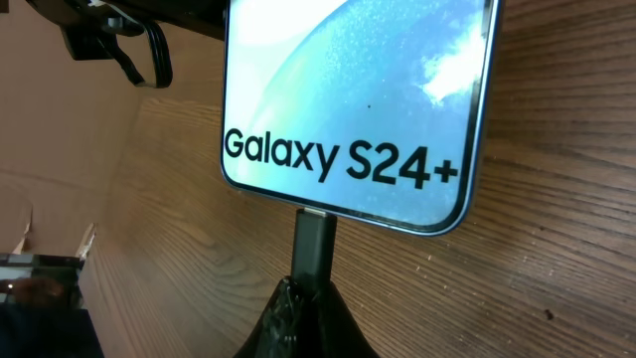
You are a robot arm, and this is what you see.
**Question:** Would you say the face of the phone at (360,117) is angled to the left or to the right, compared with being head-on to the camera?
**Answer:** to the left

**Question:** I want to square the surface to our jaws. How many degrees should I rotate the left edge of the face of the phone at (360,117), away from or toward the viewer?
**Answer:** turn it 31 degrees toward the viewer

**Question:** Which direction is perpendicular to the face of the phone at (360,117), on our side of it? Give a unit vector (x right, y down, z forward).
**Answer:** (-0.51, 0.04, -0.86)

